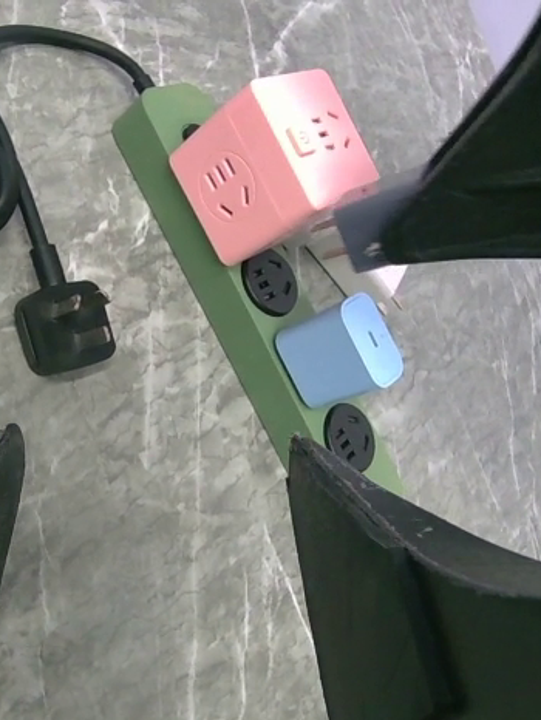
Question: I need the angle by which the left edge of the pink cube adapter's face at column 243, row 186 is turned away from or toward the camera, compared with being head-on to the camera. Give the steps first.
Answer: Normal (right, down, forward): [-0.57, 0.36, -0.74]
Result: Away from the camera by 37°.

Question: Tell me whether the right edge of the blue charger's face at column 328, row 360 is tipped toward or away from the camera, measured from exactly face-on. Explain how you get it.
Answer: Normal (right, down, forward): [-0.59, 0.33, -0.74]
Result: Toward the camera.

